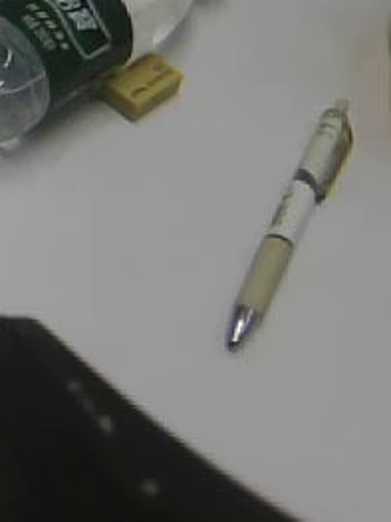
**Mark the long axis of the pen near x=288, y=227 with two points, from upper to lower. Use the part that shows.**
x=350, y=102 and x=228, y=348

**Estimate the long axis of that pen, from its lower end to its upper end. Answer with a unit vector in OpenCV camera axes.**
(0.36, -0.68, 0.64)

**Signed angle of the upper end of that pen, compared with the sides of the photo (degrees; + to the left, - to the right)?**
-26

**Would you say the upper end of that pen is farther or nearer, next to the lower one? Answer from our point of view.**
farther

